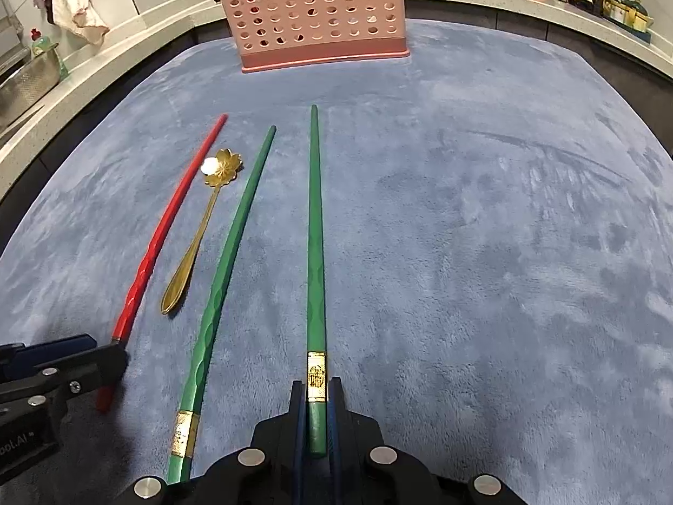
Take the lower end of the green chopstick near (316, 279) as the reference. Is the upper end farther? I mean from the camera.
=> Yes.
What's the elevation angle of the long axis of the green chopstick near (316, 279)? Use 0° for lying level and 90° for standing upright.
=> 1°.
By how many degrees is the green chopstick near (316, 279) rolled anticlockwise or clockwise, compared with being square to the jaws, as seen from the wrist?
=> Anticlockwise by 1°.
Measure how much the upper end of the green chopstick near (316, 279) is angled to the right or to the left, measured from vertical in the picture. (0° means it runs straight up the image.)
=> 0°.
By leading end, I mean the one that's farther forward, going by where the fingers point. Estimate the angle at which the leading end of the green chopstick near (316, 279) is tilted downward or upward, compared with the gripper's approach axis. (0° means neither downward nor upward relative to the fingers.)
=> Up by 46°.
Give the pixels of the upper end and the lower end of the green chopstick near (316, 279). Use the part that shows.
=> (314, 104) and (317, 456)
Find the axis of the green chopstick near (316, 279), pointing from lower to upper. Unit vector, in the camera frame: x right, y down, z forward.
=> x=-0.04, y=-0.77, z=0.63
